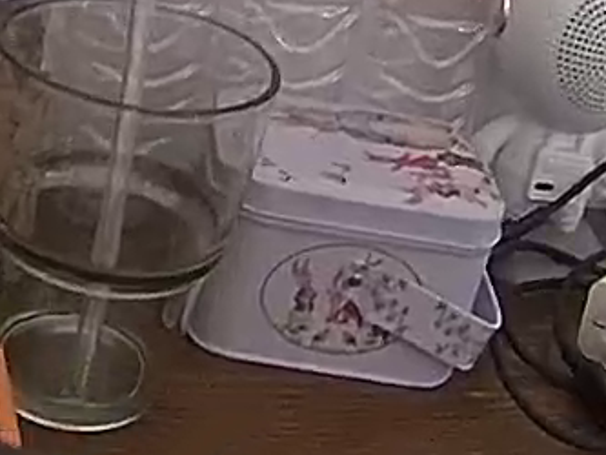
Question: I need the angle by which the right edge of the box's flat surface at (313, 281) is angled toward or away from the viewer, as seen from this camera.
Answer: away by 7 deg

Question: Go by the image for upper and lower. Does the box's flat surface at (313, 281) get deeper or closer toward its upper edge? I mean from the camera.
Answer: closer

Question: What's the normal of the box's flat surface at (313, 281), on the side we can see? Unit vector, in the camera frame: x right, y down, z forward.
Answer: [0.11, 0.45, -0.89]

